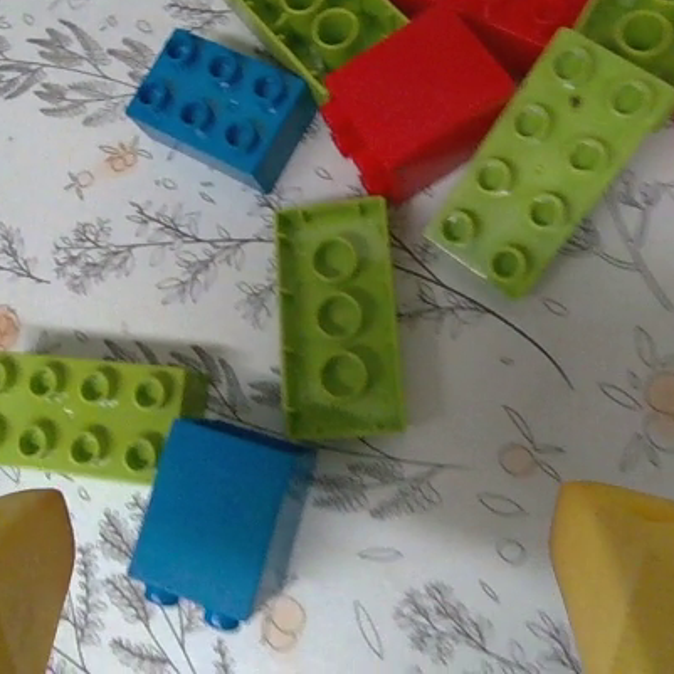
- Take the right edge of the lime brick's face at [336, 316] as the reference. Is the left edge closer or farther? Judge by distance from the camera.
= Farther.
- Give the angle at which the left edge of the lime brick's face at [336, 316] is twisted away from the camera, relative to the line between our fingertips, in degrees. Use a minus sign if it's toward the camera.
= 11
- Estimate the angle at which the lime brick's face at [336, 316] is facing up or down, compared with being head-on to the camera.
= 9° up.
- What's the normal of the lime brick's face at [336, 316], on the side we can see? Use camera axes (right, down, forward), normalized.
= [-0.15, -0.13, -0.98]
